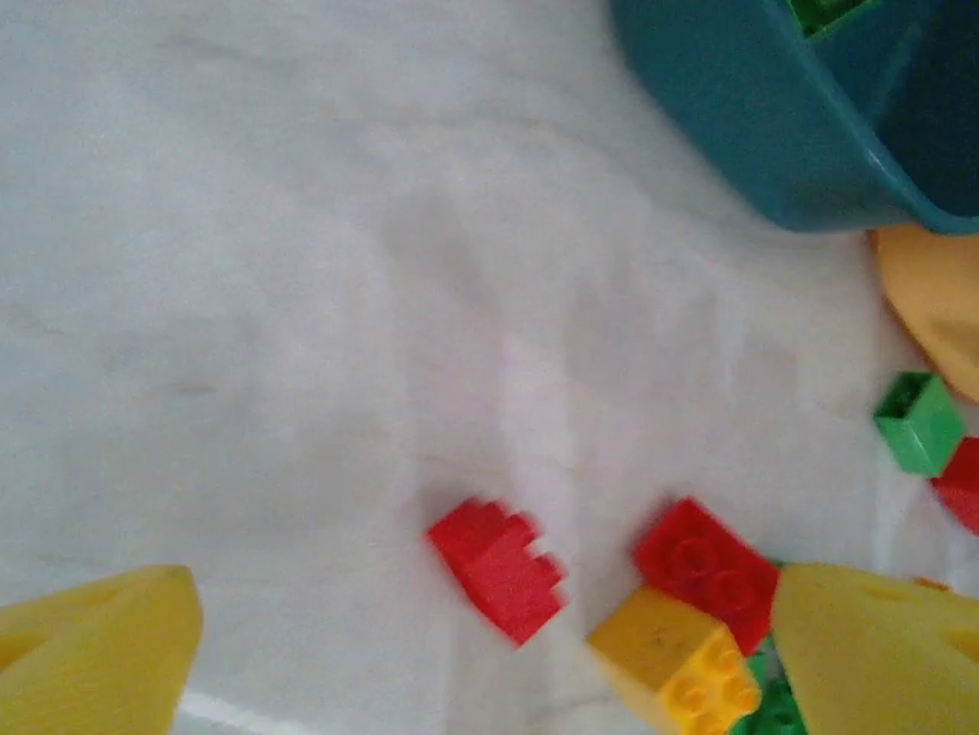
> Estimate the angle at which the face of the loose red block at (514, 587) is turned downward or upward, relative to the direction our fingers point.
Up by 26°
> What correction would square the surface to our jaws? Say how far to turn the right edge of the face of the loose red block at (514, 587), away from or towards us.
Turn it towards us by 24°
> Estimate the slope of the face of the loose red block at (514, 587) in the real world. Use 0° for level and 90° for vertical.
2°
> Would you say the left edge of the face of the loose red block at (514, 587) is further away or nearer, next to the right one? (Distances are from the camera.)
Nearer
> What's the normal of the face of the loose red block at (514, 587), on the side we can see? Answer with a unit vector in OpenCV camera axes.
(0.42, -0.01, -0.91)
